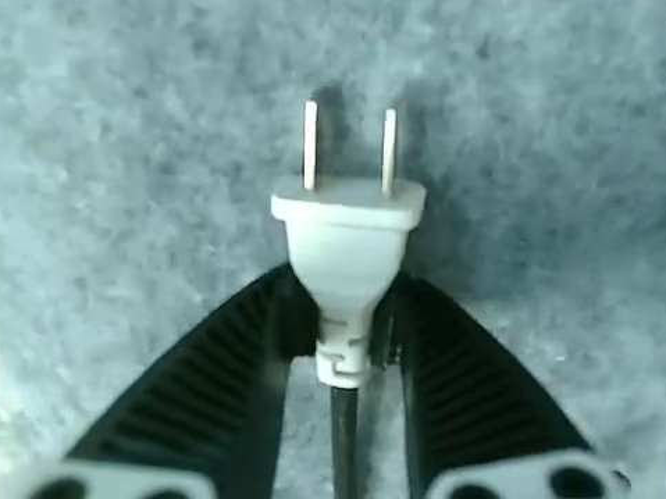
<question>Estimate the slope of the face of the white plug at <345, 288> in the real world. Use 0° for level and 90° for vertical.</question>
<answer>1 deg</answer>
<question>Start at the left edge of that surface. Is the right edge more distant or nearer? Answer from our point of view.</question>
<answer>Nearer</answer>
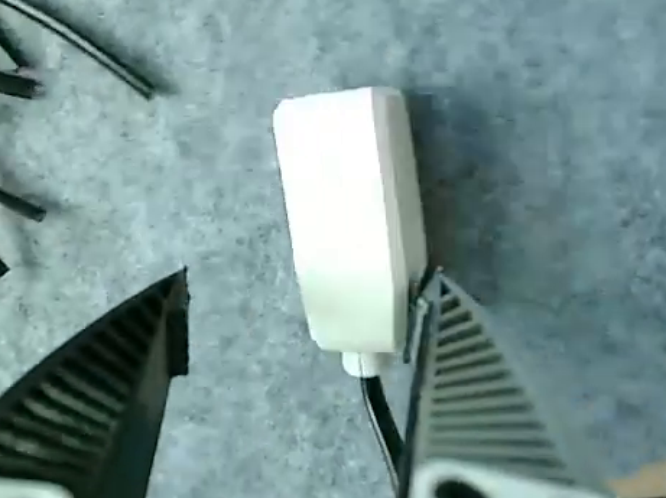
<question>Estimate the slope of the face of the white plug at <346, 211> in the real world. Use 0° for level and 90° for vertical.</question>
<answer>14 deg</answer>
